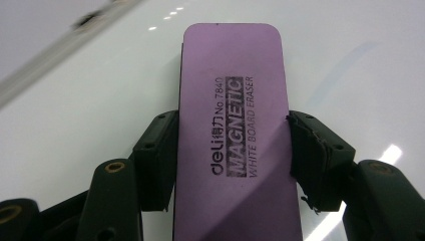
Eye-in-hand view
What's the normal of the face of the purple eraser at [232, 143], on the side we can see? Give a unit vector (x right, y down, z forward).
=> x=0.00, y=-0.30, z=-0.95
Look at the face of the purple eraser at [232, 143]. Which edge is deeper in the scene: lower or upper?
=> Upper
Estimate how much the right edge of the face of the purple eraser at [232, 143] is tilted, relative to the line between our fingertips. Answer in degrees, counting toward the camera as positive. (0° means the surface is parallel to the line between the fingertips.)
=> 0
